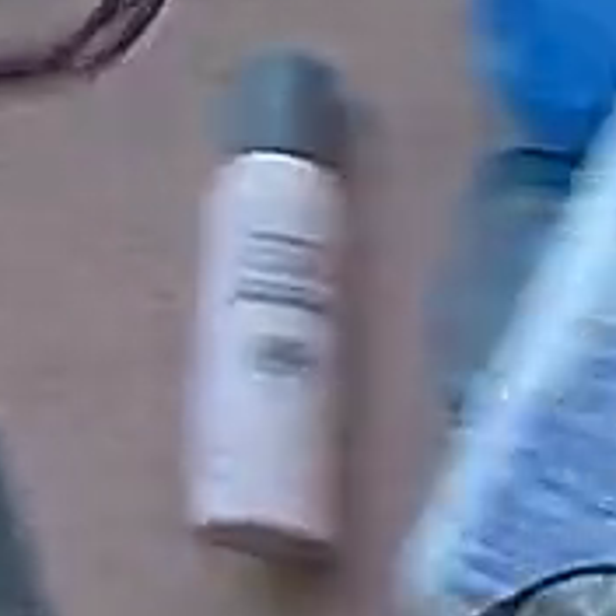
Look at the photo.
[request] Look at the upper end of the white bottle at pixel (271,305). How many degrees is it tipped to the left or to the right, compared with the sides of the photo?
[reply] right by 4 degrees
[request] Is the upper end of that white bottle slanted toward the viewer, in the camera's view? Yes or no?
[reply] no
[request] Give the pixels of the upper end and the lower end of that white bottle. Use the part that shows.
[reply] (293,52) and (260,559)
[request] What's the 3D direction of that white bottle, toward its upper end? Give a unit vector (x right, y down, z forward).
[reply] (0.08, -0.92, 0.38)
